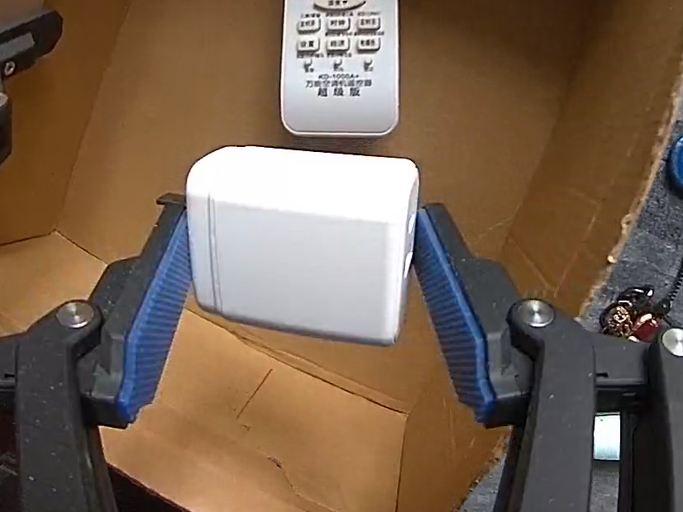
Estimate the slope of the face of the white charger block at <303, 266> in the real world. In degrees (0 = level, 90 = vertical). 2 degrees
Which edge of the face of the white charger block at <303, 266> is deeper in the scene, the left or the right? left
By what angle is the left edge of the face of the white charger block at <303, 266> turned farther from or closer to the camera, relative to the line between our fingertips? farther by 11 degrees
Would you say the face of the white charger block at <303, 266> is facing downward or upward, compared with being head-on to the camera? down
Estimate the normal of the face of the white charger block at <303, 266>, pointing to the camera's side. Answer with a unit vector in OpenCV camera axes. x=-0.13, y=0.33, z=-0.94
